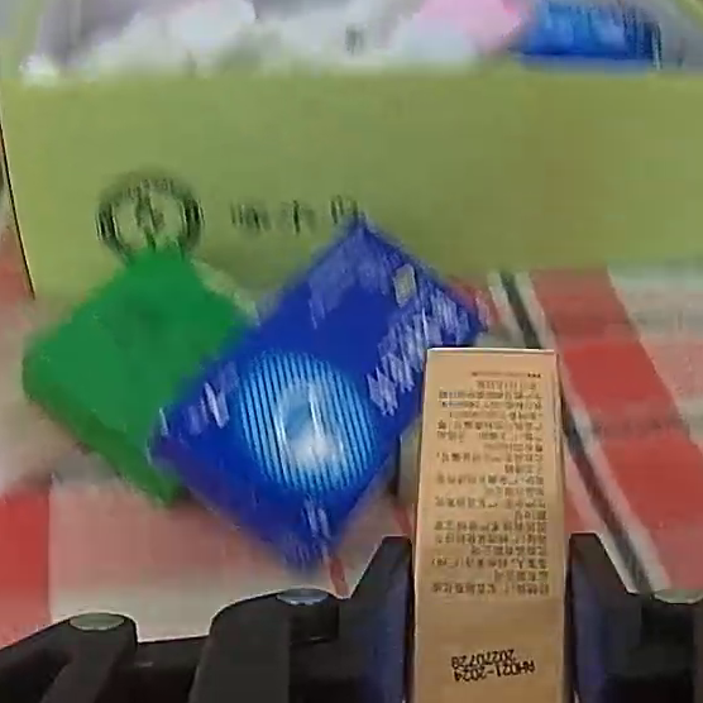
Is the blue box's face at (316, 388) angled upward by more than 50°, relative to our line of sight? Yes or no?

No.

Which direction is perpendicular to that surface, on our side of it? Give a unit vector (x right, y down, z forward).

(0.39, -0.51, -0.77)

